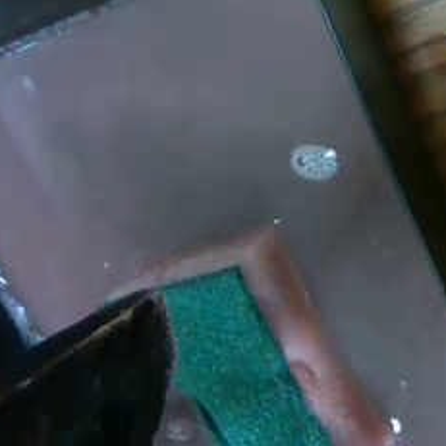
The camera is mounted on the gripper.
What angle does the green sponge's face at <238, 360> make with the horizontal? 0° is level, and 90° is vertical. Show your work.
Normal (right, down, forward): (-0.40, 0.41, -0.82)
Up: (-0.47, 0.48, -0.74)
Result: 8 deg

